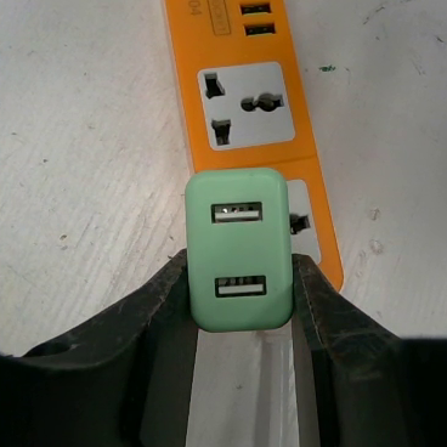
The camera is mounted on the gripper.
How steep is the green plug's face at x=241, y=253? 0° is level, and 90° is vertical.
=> 8 degrees
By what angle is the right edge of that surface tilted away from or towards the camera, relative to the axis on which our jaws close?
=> away by 4 degrees
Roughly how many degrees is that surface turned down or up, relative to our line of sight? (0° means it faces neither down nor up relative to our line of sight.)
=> up by 1 degree
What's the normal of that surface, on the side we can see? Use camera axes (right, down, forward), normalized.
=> [-0.03, -0.07, -1.00]
